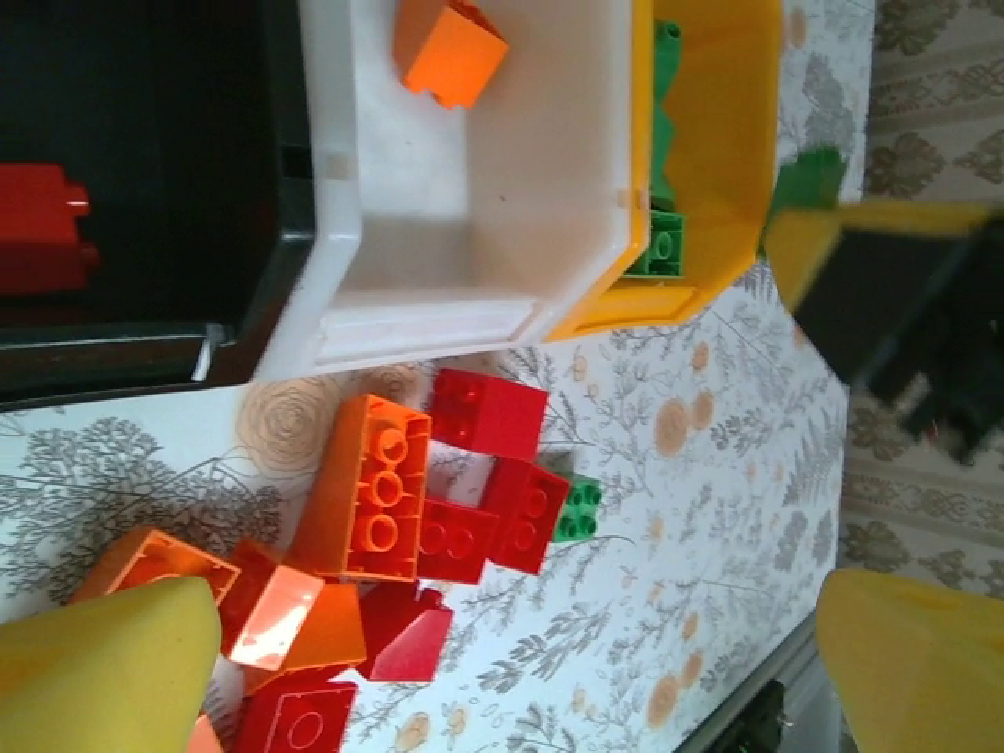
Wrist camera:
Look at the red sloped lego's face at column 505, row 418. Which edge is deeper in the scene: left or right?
The right edge.
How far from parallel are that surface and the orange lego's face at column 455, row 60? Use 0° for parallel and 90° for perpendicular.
48°.
